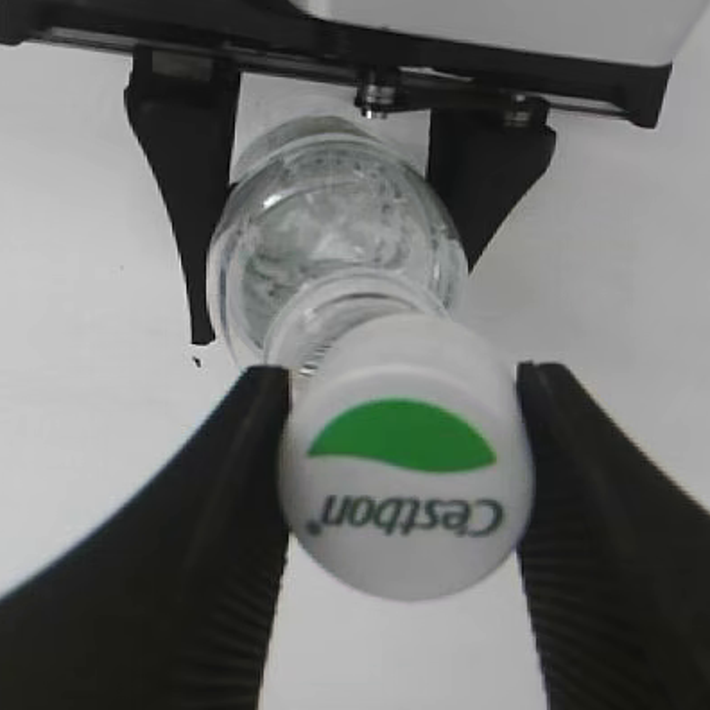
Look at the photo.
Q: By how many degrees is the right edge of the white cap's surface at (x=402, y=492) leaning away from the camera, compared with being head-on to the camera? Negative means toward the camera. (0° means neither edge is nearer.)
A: -5
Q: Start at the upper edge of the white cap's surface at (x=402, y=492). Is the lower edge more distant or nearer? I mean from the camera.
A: More distant
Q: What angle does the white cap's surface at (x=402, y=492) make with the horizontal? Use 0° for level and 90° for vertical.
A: 15 deg
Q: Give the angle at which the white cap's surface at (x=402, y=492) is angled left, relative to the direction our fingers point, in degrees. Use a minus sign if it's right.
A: 5
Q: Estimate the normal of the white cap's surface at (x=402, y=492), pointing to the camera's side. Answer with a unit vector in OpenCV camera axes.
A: [-0.12, 0.37, -0.92]
